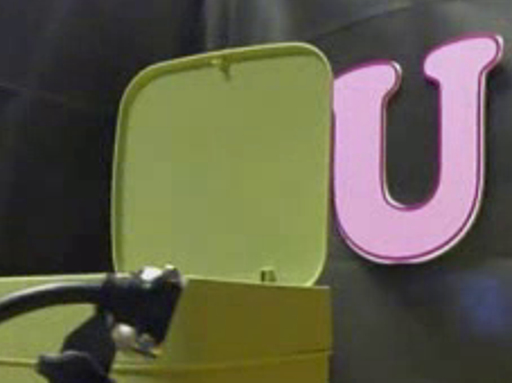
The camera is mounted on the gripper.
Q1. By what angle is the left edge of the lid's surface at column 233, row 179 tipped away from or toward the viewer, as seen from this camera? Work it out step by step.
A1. Normal (right, down, forward): x=-0.45, y=-0.05, z=-0.89
Result: 28 degrees away from the viewer

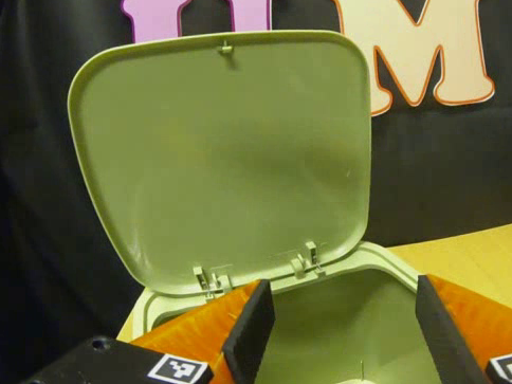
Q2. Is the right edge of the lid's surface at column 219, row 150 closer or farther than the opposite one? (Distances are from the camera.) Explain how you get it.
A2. Normal (right, down, forward): x=0.26, y=0.53, z=-0.81
Result: farther

